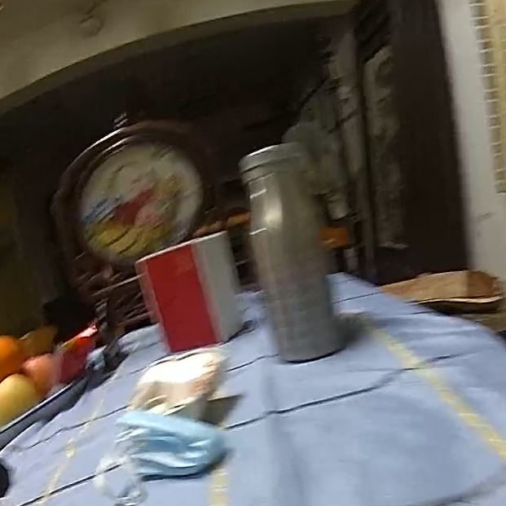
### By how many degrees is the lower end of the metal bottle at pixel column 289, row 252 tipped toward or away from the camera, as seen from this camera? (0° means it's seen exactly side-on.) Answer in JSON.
{"direction": "toward", "degrees": 5}

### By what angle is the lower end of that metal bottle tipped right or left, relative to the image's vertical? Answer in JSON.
{"direction": "right", "degrees": 10}

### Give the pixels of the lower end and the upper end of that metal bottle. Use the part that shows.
column 309, row 360 and column 271, row 146

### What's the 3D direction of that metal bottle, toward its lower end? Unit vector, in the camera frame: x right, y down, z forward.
(0.20, 0.98, -0.09)

